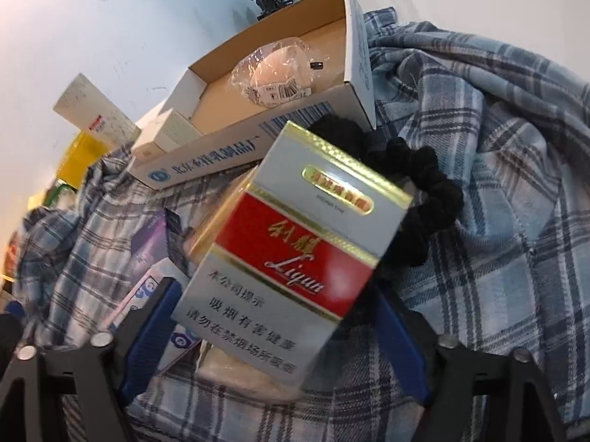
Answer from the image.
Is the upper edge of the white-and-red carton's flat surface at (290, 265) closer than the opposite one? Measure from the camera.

Yes.

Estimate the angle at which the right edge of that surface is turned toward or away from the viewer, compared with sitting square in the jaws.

6° toward.

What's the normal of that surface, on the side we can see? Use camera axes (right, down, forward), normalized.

[-0.02, 0.07, -1.00]

